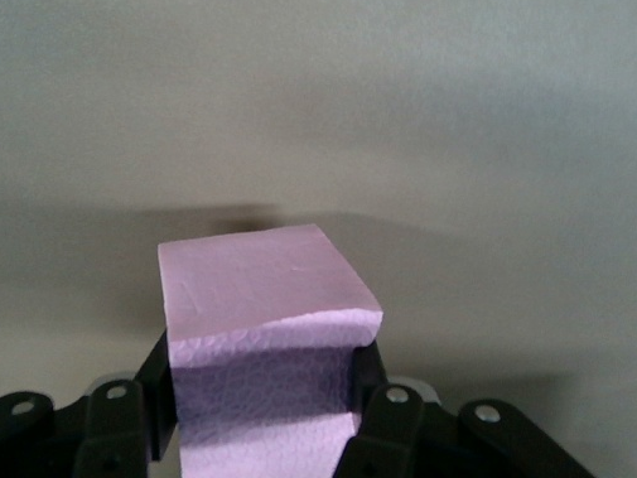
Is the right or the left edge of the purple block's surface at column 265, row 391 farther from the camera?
right
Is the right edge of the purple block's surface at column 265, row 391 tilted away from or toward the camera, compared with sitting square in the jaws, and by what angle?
away by 17 degrees
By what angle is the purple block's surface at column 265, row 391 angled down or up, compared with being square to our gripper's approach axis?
down by 13 degrees
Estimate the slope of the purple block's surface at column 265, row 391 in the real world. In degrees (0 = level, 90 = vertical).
10 degrees
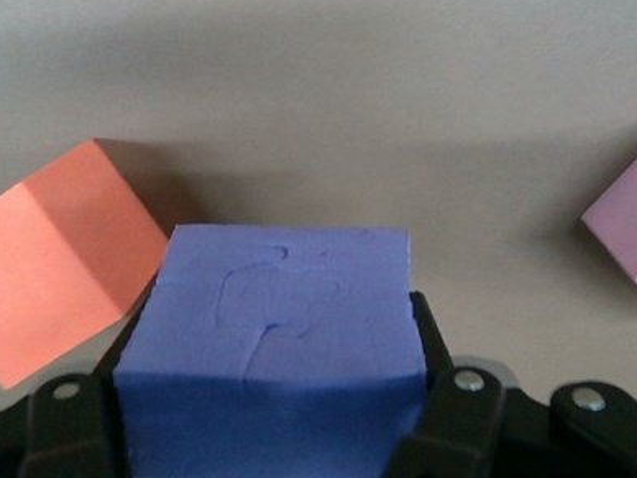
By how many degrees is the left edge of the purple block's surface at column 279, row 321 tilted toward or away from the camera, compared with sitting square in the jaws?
toward by 2 degrees
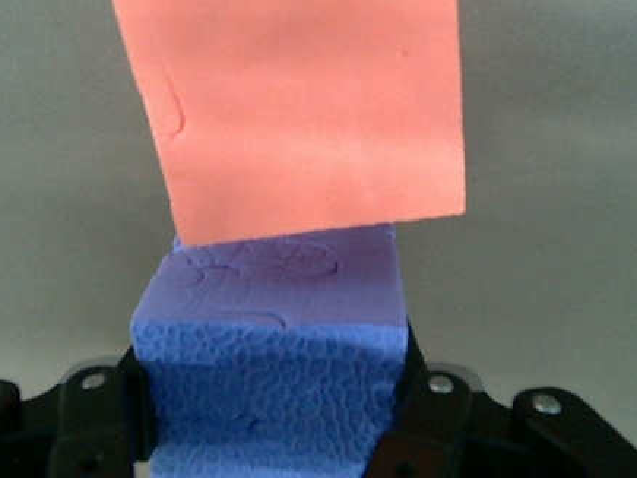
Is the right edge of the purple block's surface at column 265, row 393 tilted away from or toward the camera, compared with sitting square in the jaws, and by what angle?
toward by 3 degrees
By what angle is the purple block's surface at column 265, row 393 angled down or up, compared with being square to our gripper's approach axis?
down by 9 degrees
